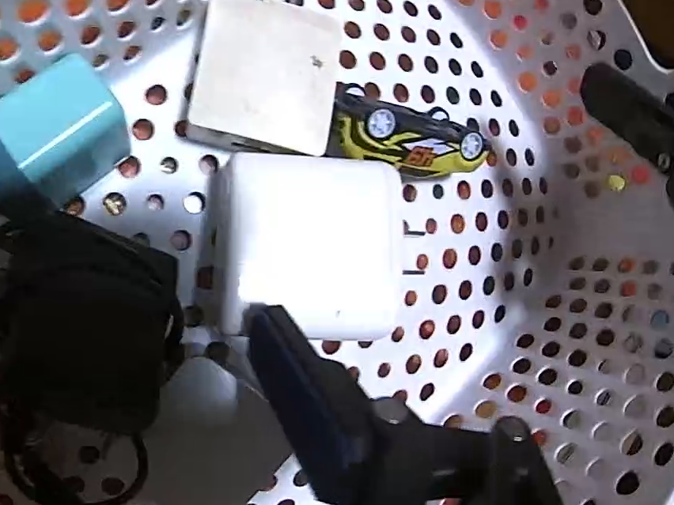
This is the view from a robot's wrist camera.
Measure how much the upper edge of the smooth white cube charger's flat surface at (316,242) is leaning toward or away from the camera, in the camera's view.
away by 6 degrees
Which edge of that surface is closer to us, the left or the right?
left
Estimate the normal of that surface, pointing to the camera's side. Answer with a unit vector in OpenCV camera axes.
[0.37, -0.08, -0.93]
